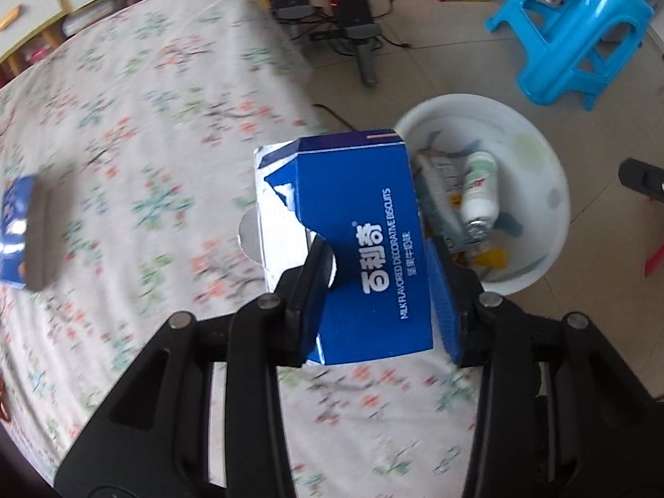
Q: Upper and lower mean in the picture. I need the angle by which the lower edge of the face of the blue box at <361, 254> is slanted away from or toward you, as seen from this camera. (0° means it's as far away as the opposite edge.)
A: 6° away from me
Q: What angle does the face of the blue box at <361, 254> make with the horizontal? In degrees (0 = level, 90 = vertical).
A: 16°
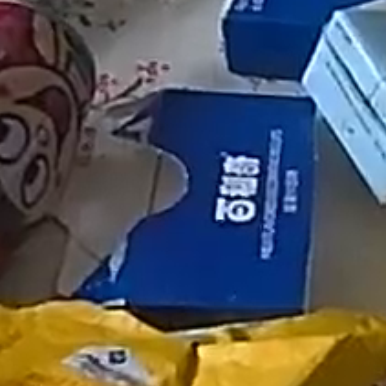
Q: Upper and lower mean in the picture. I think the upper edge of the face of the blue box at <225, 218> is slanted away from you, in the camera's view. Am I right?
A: yes
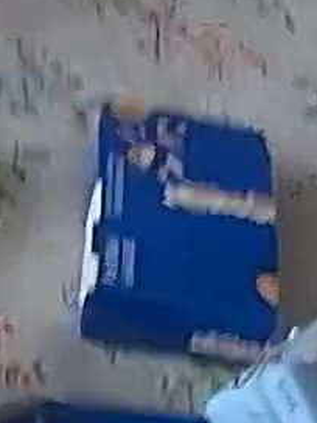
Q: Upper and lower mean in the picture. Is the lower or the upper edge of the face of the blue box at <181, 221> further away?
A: the upper edge
